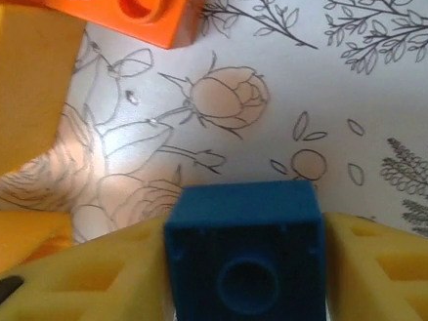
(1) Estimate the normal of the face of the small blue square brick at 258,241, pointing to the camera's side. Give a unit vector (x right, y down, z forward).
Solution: x=-0.10, y=0.30, z=-0.95
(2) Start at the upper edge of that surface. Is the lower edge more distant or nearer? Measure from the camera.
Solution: More distant.
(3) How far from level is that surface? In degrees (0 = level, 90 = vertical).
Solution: 4 degrees.
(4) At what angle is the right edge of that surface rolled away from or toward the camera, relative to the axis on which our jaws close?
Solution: Toward the camera by 1 degree.
